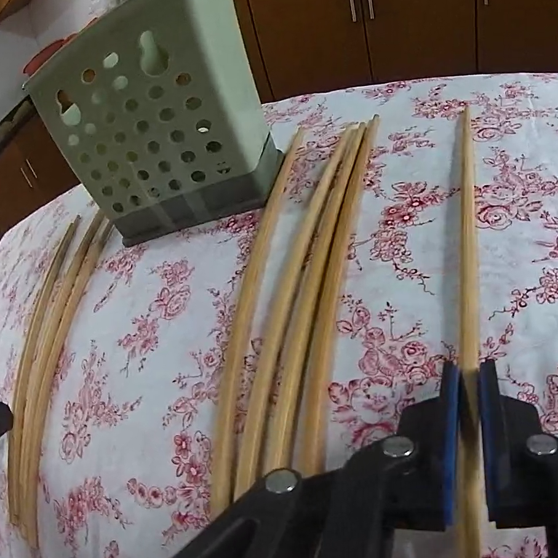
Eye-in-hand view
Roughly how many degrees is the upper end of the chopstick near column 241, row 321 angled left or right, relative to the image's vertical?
Right by 12 deg
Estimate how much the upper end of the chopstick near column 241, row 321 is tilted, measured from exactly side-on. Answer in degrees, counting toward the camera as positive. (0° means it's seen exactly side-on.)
-39
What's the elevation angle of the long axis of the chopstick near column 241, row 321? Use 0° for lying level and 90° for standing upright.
0 deg
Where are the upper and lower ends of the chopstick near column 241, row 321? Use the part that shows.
column 302, row 128 and column 221, row 521
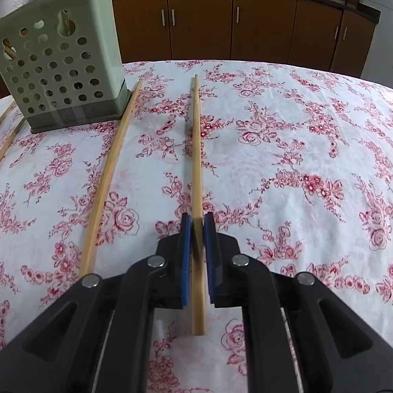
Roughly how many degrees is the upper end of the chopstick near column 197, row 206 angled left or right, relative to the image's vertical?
Left by 1 deg
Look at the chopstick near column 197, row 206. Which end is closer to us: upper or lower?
The lower end
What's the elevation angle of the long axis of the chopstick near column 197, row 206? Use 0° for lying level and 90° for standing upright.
1 deg
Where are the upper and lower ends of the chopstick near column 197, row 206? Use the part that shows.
column 196, row 74 and column 198, row 335
